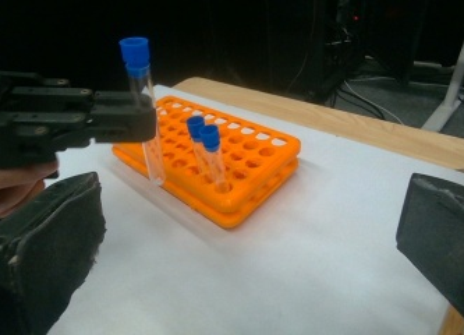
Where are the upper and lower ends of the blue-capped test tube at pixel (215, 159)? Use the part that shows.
(207, 125) and (222, 192)

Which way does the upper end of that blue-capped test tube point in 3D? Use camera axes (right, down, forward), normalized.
x=-0.13, y=-0.72, z=-0.68

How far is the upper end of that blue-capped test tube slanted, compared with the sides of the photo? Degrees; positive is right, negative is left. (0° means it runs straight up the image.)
-12

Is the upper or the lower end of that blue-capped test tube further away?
lower

